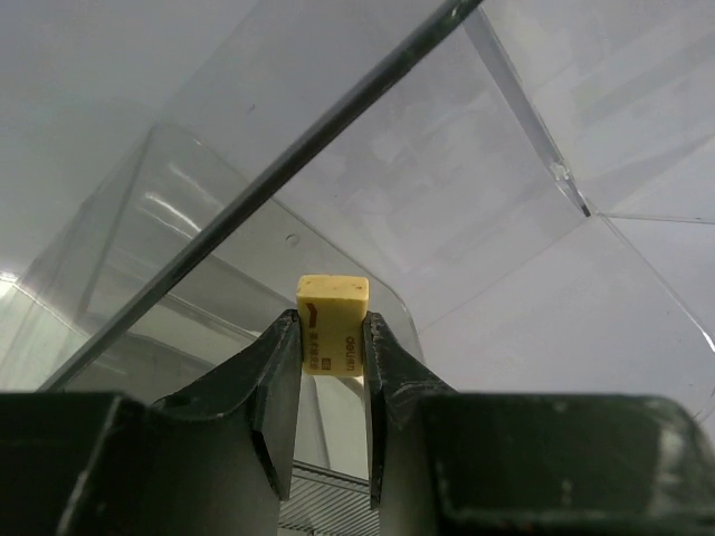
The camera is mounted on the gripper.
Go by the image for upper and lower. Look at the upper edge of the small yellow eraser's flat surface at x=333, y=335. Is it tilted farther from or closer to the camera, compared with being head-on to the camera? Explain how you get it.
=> Normal (right, down, forward): [-0.05, 0.42, -0.90]
Result: closer to the camera
